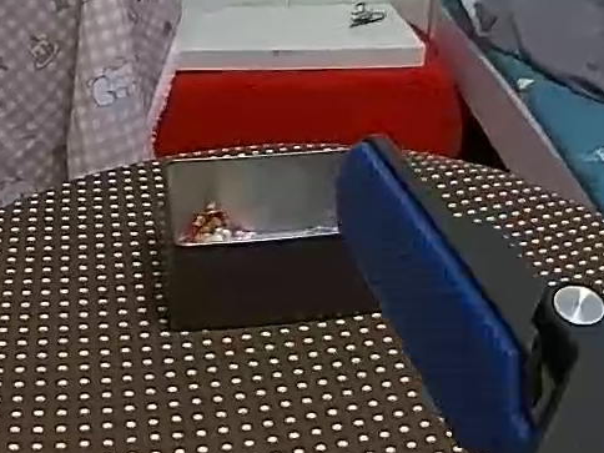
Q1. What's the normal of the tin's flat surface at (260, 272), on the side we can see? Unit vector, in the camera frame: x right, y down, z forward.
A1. x=0.22, y=0.58, z=-0.78

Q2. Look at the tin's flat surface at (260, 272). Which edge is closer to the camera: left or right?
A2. Left.

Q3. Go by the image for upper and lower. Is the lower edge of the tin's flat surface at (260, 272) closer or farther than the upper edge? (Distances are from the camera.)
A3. Farther.

